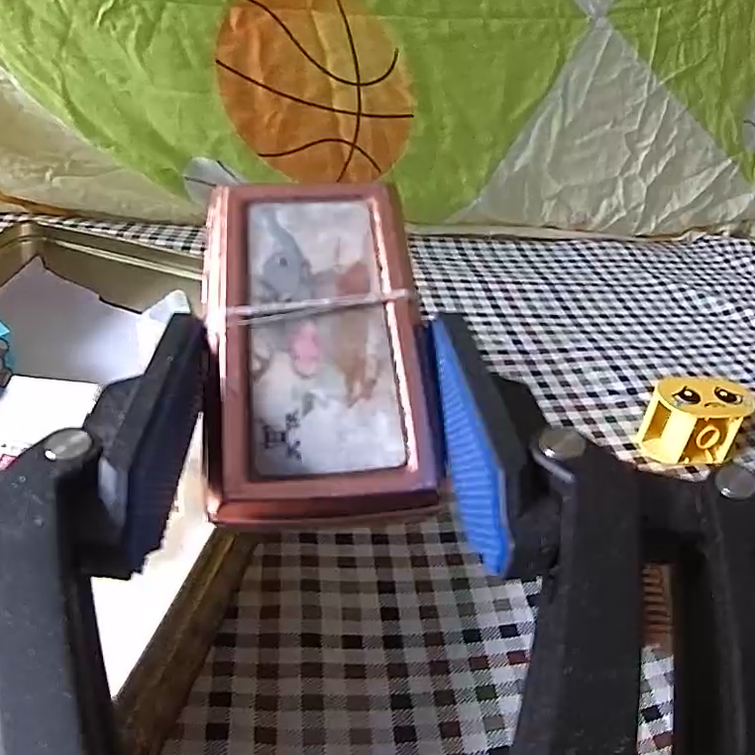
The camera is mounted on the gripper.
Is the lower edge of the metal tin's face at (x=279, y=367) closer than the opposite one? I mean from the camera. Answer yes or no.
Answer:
yes
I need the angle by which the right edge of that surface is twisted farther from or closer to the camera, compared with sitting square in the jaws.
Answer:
farther by 4°
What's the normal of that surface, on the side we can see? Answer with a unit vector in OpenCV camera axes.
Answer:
[0.17, -0.32, -0.93]
